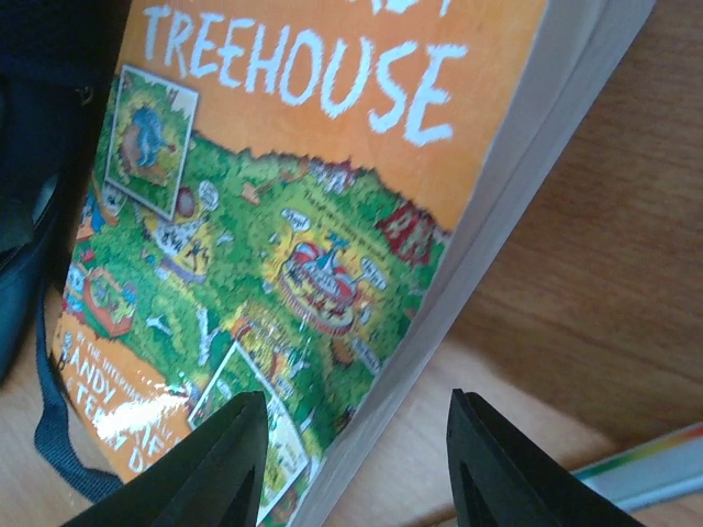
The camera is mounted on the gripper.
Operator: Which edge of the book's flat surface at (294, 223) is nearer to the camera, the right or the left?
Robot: the right edge
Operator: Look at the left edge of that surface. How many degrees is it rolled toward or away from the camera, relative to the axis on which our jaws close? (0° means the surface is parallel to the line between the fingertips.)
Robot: 33° away from the camera
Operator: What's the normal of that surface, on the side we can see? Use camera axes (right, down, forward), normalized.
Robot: x=-0.57, y=0.08, z=-0.82
